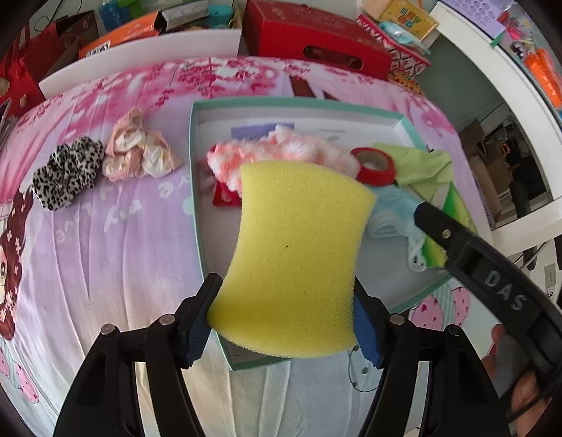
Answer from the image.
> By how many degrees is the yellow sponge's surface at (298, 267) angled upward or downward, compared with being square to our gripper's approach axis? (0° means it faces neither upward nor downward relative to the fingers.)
upward by 30 deg
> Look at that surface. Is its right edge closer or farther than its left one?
farther
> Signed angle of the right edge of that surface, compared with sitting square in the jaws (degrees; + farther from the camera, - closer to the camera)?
4
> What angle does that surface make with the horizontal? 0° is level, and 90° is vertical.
9 deg
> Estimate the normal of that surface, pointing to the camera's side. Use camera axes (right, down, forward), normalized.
x=0.09, y=-0.27, z=-0.96
